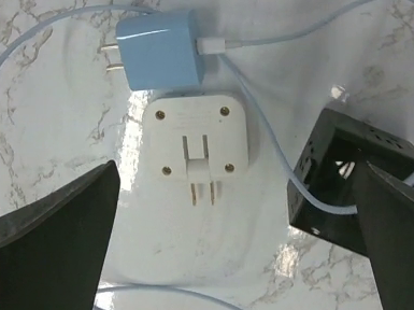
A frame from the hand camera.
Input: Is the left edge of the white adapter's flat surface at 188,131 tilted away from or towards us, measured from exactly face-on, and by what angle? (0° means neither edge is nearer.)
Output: 12° away
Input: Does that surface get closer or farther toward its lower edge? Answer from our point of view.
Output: Farther
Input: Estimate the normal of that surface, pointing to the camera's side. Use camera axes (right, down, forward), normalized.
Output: x=-0.16, y=0.32, z=-0.93
